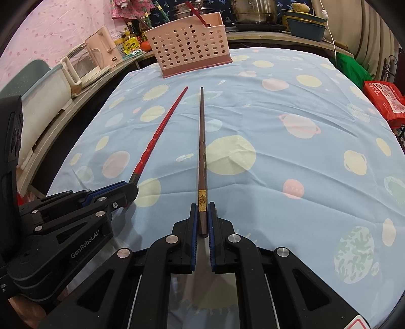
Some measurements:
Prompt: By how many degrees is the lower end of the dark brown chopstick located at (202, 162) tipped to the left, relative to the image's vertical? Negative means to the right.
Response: 0

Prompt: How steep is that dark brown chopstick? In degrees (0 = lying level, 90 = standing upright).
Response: 1°

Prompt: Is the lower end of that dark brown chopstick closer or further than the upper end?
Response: Closer

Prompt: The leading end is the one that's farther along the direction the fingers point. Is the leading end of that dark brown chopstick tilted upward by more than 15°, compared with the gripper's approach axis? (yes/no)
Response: Yes

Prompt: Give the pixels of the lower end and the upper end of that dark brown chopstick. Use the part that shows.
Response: (202, 237) and (202, 87)

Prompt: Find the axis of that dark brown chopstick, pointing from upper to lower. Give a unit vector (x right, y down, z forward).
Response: (0.00, 0.78, -0.62)

